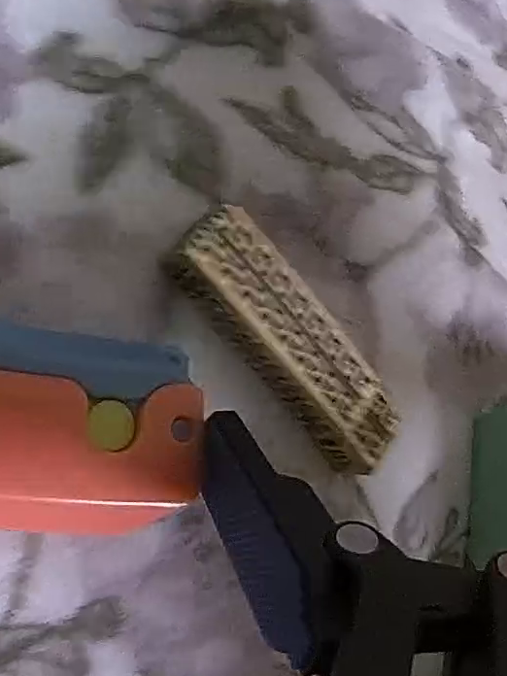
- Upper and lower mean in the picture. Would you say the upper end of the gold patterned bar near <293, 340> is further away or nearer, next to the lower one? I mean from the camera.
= nearer
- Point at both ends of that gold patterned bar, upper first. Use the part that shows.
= <192, 228> and <388, 455>
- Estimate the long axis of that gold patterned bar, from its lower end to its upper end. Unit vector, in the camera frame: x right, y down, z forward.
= x=-0.65, y=-0.70, z=-0.29
